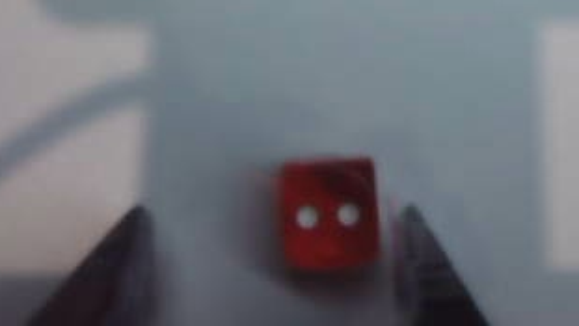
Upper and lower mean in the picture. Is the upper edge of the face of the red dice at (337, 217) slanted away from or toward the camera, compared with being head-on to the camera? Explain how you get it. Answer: Normal (right, down, forward): x=-0.01, y=0.09, z=-1.00
Result: toward
